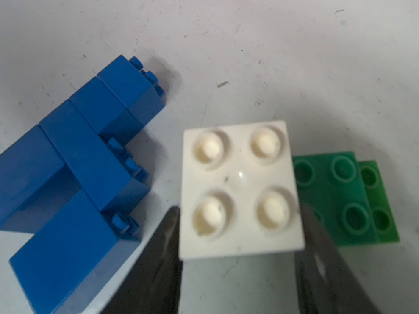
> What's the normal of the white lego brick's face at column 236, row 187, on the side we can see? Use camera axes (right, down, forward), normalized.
(-0.15, -0.23, -0.96)
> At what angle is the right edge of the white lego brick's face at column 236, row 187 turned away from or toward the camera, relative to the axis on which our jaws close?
3° toward.
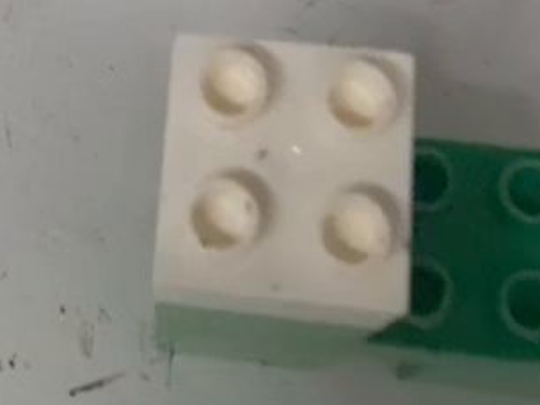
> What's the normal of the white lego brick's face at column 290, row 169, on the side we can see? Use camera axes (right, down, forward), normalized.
(0.08, -0.18, -0.98)
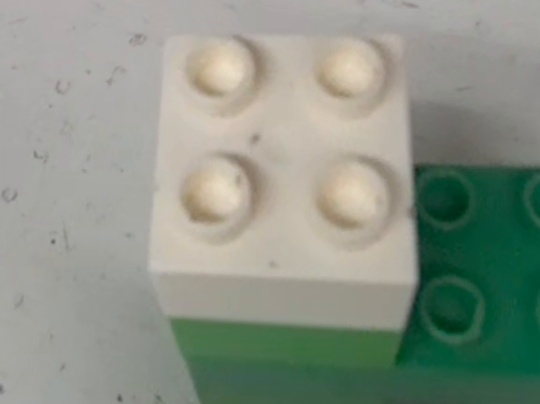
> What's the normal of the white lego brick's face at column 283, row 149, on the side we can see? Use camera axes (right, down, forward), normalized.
(-0.04, -0.36, -0.93)
